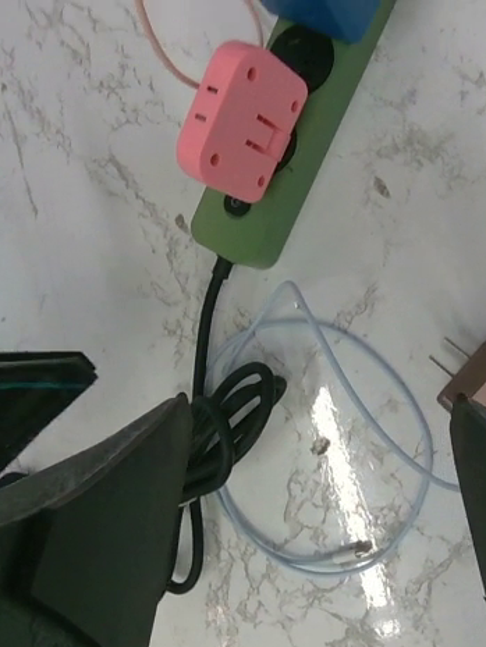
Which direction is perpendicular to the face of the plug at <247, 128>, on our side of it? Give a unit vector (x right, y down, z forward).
(0.68, 0.46, -0.57)
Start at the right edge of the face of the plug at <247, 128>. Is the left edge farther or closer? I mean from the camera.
Closer
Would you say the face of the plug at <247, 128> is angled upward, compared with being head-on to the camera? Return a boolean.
False
